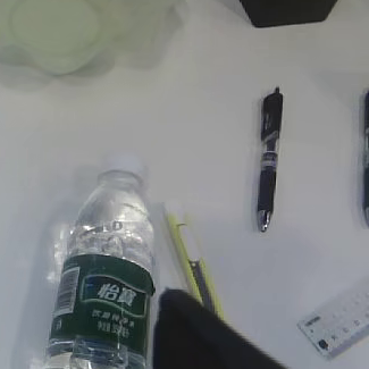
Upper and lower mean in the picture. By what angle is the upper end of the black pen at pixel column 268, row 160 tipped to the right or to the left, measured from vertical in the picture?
Right by 4 degrees
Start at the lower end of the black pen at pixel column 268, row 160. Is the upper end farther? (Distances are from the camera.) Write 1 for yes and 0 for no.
1
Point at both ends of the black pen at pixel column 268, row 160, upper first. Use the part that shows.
column 274, row 88 and column 263, row 232
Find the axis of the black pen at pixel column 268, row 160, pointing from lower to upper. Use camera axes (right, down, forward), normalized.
(0.13, -0.80, 0.59)
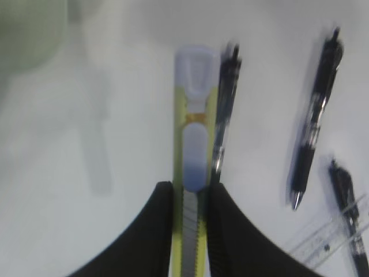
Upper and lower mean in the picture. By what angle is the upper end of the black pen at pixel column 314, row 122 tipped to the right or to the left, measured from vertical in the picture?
Right by 14 degrees
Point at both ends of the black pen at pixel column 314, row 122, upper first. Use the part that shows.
column 337, row 27 and column 292, row 209
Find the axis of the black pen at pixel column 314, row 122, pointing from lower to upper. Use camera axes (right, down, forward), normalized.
(0.19, -0.97, -0.14)
